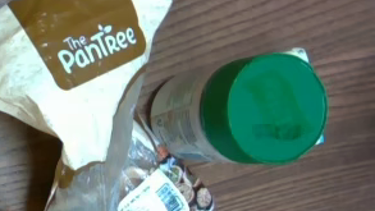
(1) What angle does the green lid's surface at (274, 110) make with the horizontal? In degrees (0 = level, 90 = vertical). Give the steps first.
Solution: Normal (right, down, forward): (0.58, -0.07, -0.81)
Up: (0.57, -0.08, -0.82)
Result: 1°
